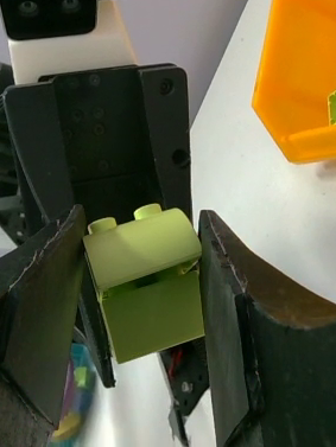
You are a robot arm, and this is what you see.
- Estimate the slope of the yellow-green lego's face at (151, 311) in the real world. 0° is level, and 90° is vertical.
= 86 degrees.
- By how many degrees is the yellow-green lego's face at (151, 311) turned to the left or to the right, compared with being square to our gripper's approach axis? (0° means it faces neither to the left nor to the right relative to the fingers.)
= Right by 12 degrees.
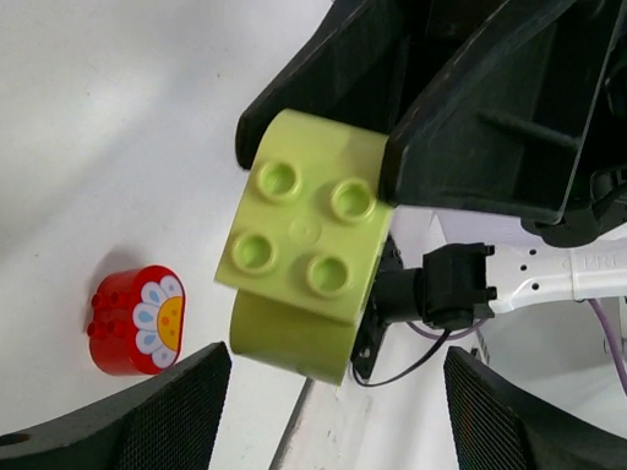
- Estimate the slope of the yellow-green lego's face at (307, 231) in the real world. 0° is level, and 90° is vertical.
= 68 degrees.
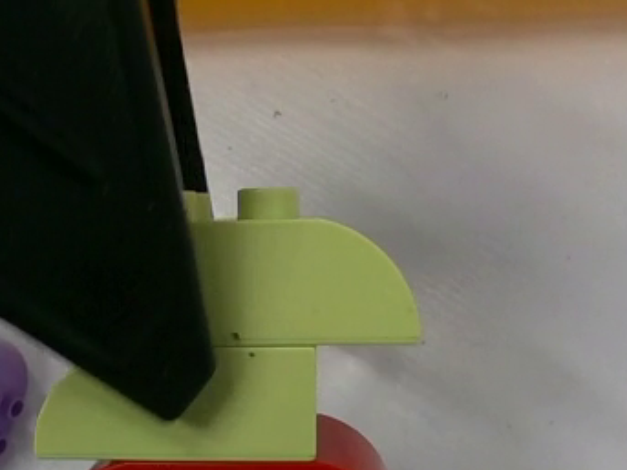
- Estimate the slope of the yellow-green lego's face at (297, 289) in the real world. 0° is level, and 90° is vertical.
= 28 degrees.
